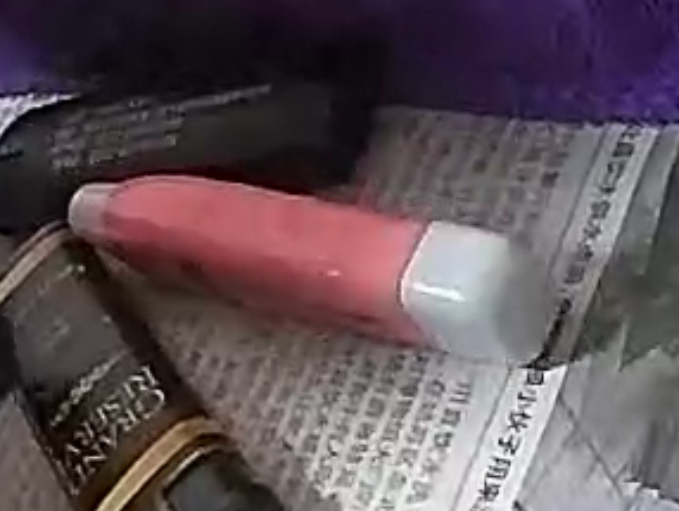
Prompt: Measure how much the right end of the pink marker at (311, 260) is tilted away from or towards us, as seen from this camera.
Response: 45 deg towards

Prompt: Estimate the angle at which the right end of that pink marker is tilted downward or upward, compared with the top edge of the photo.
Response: 13 deg down

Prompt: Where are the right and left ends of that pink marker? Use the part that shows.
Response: (557, 316) and (68, 203)

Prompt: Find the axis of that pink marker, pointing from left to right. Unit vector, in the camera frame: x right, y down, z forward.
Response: [0.72, 0.16, -0.67]

